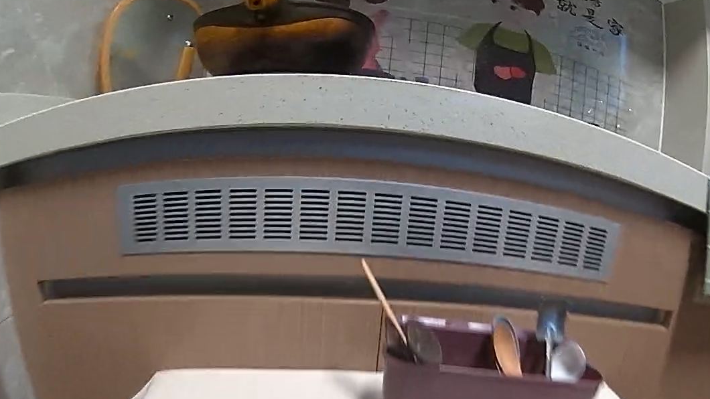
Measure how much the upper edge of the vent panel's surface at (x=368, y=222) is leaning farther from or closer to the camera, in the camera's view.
Closer by 8 degrees
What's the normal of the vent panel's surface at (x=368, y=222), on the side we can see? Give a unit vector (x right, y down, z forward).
(0.06, 0.08, -1.00)
